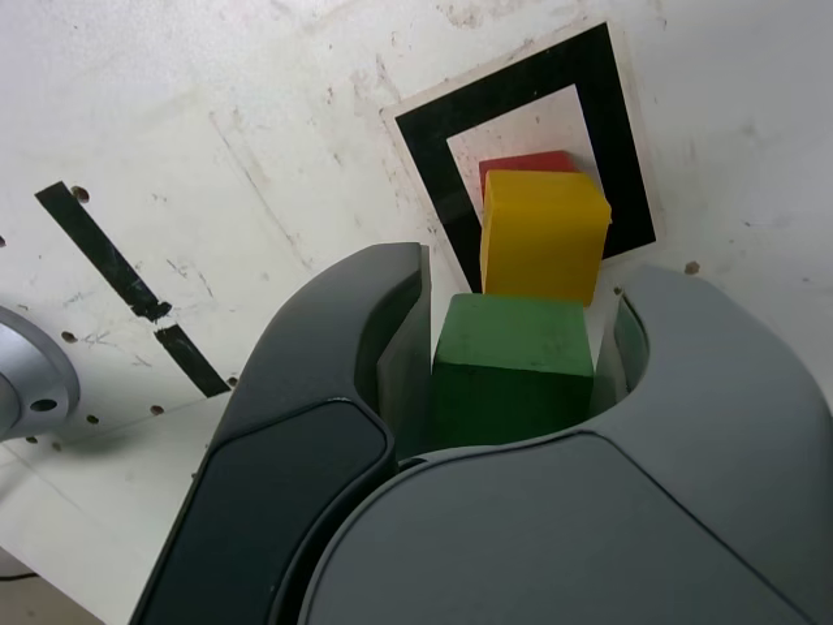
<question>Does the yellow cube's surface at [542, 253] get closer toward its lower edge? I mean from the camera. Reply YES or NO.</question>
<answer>NO</answer>
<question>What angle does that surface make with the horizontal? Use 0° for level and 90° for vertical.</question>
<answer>2°.</answer>
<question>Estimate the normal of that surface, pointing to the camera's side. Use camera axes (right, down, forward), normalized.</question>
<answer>(-0.09, 0.51, -0.86)</answer>
